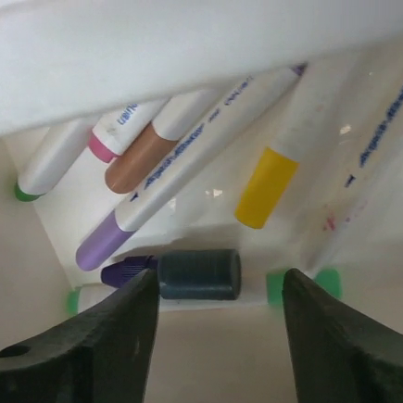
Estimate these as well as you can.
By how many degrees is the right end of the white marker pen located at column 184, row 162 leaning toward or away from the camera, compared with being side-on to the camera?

toward by 22 degrees

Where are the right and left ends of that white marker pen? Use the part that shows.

column 293, row 57 and column 78, row 266

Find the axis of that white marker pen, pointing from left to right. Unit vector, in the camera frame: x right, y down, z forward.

(0.69, -0.62, -0.37)

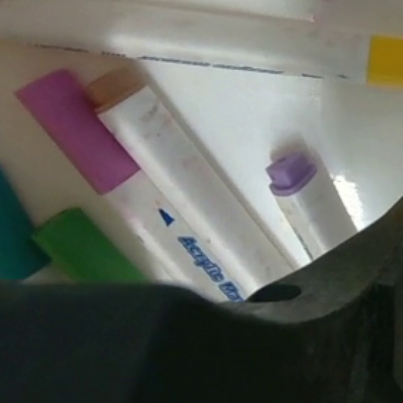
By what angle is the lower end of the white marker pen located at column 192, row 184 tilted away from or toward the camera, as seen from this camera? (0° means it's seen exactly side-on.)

away by 12 degrees

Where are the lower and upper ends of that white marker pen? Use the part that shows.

column 275, row 285 and column 103, row 75

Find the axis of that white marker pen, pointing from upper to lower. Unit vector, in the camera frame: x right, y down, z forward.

(0.59, 0.77, 0.23)

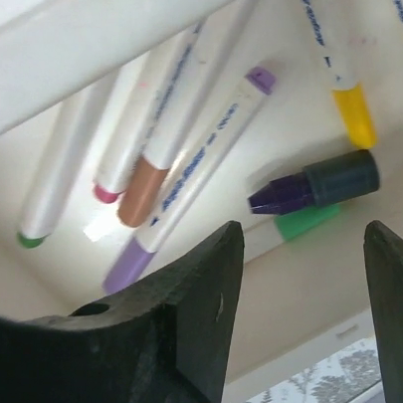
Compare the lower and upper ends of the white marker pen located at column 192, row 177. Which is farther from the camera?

lower

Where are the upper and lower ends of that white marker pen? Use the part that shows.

column 267, row 70 and column 110, row 294

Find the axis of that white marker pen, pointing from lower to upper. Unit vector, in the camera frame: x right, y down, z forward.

(0.53, -0.76, -0.38)

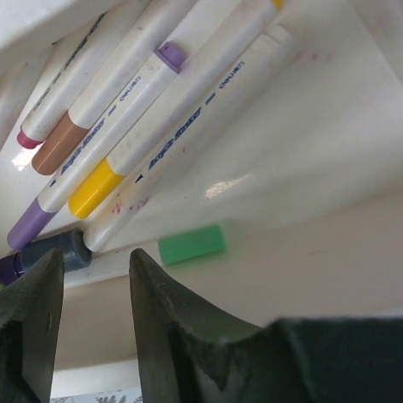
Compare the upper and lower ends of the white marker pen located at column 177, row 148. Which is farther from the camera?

lower

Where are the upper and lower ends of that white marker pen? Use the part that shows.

column 289, row 33 and column 84, row 244

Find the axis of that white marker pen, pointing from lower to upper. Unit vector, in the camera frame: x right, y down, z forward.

(0.71, -0.68, -0.19)

